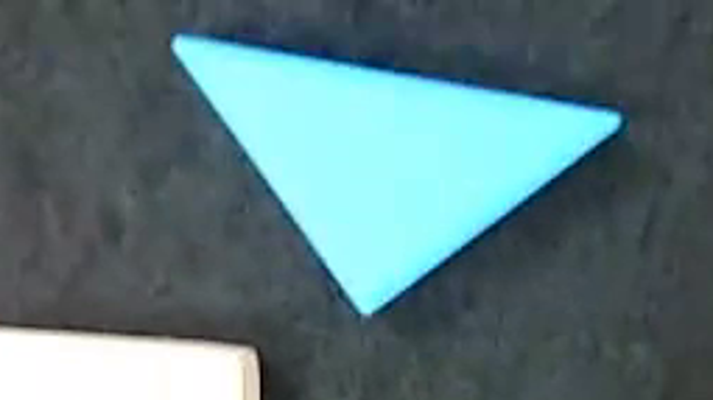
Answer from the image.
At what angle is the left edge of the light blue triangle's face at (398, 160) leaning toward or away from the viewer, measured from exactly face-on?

6 deg away

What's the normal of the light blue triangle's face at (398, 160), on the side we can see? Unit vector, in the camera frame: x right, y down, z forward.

x=-0.14, y=0.01, z=-0.99

